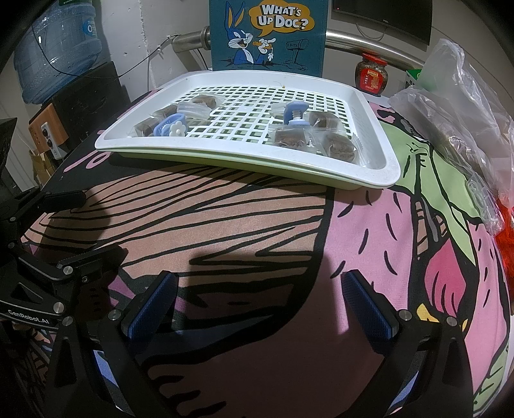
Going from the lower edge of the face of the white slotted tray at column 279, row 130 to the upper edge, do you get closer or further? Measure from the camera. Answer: Further
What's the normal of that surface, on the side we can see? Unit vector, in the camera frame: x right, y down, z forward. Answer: [0.02, -0.69, -0.72]
